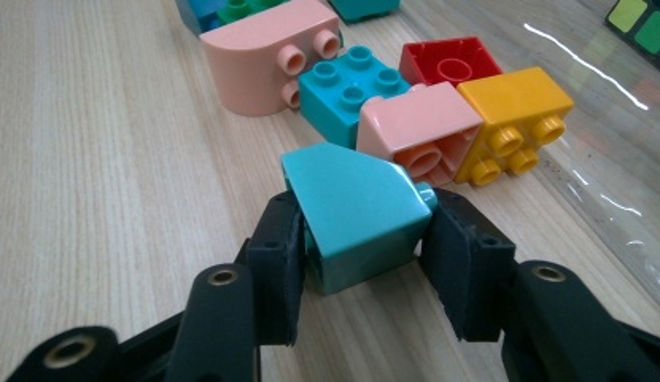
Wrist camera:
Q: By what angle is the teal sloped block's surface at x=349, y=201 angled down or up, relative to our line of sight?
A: 27 deg up
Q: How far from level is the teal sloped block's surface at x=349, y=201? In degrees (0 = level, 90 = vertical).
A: 3 deg
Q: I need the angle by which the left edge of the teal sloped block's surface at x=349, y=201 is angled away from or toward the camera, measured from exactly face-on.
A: 3 deg toward
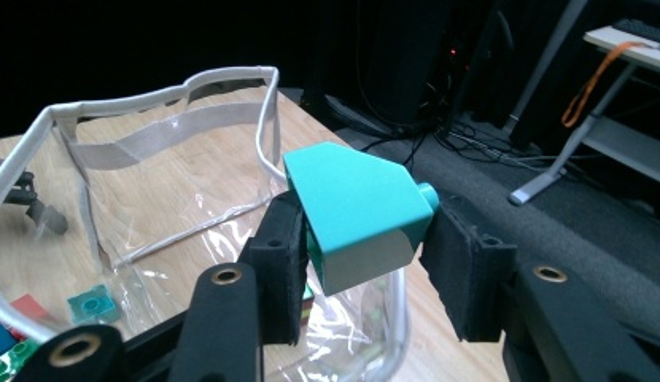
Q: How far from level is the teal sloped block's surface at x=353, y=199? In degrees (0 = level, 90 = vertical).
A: 15 deg
